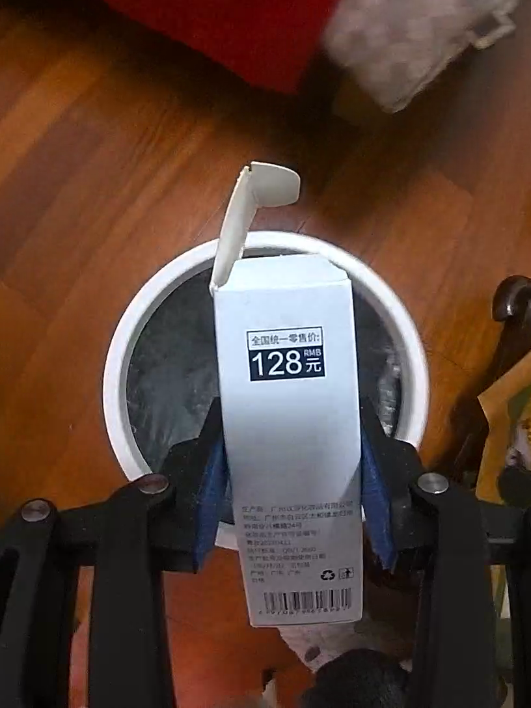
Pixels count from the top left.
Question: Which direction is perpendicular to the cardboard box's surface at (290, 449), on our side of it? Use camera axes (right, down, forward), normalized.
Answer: (-0.04, 0.09, -0.99)

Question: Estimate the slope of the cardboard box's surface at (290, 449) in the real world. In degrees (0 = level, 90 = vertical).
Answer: 13°

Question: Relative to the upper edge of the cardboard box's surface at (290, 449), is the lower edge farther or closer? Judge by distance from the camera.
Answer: Farther

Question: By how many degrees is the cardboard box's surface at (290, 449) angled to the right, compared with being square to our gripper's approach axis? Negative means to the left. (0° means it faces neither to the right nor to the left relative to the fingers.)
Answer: 0

